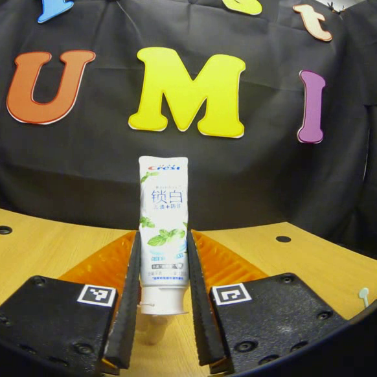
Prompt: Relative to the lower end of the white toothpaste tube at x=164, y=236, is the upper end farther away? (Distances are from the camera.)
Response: yep

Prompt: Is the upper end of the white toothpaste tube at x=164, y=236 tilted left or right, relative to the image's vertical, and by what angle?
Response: 0°

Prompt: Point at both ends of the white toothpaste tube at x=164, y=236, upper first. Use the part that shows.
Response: x=164, y=156 and x=163, y=315

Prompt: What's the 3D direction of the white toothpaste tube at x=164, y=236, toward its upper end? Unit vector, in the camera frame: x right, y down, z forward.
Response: [-0.05, -0.90, 0.42]

